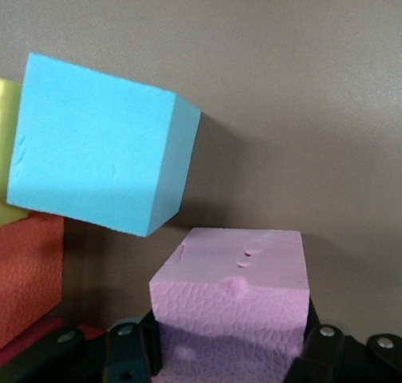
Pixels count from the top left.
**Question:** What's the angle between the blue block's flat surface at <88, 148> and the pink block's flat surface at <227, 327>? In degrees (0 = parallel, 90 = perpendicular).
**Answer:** 11 degrees

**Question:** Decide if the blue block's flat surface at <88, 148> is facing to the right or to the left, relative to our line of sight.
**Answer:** to the left

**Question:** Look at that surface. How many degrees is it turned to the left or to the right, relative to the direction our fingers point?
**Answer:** to the right by 2 degrees

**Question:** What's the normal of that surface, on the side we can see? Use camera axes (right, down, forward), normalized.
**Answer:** (-0.14, 0.07, -0.99)

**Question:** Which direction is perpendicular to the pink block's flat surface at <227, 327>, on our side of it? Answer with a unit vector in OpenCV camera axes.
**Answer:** (-0.23, 0.23, -0.95)

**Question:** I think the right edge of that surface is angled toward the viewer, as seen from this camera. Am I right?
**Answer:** yes

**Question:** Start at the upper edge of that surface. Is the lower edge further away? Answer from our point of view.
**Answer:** yes

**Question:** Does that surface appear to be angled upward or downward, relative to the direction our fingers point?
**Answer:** downward

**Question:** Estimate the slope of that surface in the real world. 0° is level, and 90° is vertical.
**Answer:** 8 degrees

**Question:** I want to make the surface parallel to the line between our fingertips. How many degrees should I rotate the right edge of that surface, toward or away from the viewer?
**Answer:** turn it away from the viewer by 3 degrees

